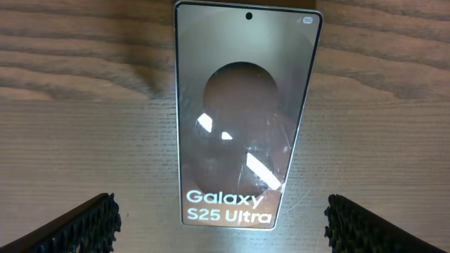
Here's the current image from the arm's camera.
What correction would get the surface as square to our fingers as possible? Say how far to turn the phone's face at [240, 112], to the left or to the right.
0 degrees
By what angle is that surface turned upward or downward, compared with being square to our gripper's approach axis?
1 degree down
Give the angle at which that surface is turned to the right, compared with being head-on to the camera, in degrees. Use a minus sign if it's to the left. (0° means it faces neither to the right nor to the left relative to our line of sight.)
3
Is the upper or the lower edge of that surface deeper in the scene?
lower
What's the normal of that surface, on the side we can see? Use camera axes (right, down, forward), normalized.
x=0.00, y=0.45, z=-0.89
